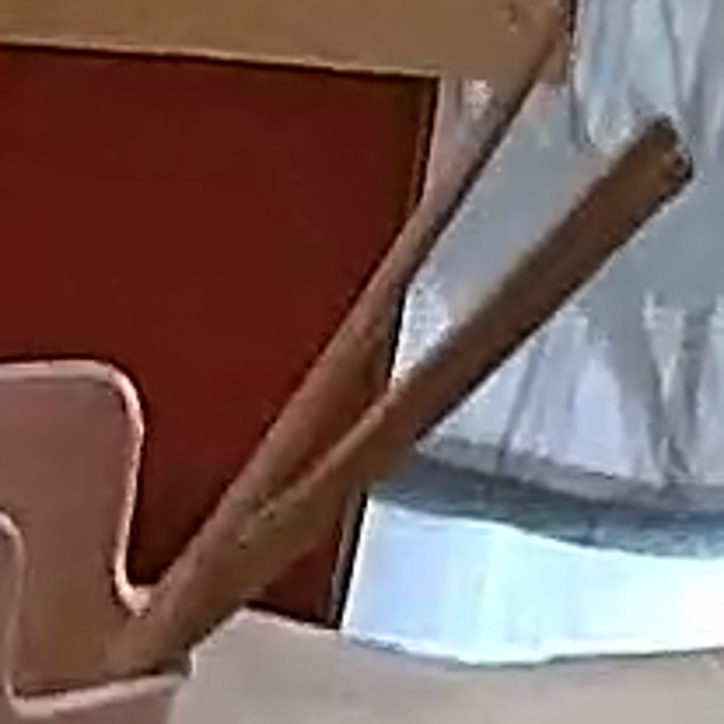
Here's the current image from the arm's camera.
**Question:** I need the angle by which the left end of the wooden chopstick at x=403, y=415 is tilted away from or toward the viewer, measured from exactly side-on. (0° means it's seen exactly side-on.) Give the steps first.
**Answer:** Ends: left x=110, y=680; right x=683, y=139
Axis, right to left (right, down, forward): (-0.73, 0.67, 0.11)
Result: away from the viewer by 7°

